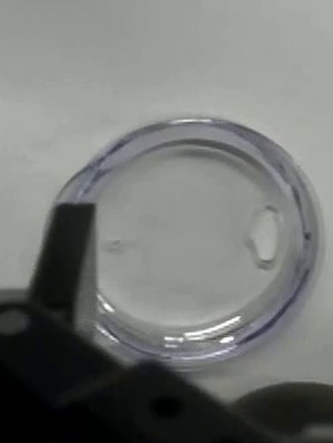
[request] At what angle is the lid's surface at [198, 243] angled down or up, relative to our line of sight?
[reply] Down by 23 degrees
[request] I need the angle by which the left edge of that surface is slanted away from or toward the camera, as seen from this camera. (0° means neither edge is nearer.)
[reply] Toward by 9 degrees
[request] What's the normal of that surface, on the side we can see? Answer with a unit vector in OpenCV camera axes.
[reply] x=0.11, y=0.37, z=-0.92
